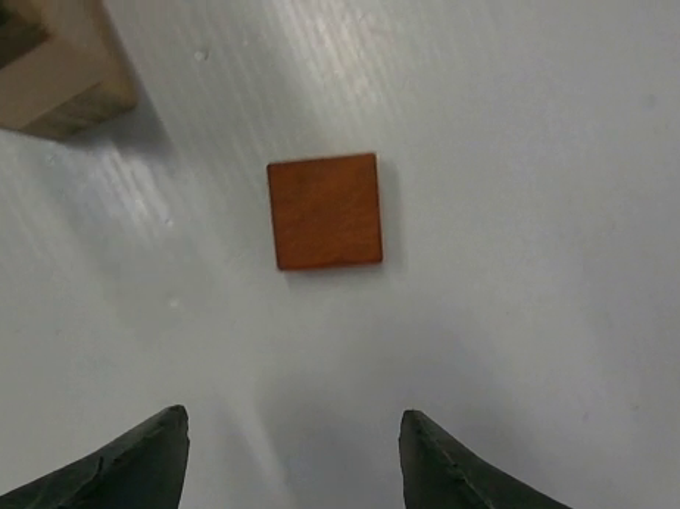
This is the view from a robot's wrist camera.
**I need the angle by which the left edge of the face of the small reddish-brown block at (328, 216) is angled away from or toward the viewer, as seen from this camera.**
3° away

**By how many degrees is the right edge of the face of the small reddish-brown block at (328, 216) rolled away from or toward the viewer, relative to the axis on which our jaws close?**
4° toward

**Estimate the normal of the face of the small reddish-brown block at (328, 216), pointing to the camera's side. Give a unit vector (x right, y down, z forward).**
(-0.03, 0.11, -0.99)

